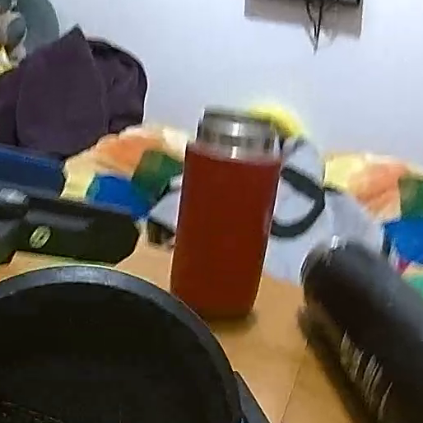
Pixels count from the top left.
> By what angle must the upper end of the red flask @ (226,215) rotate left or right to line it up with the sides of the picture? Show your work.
Ends: upper (239,111); lower (209,319)
Result: Turn it 8° left
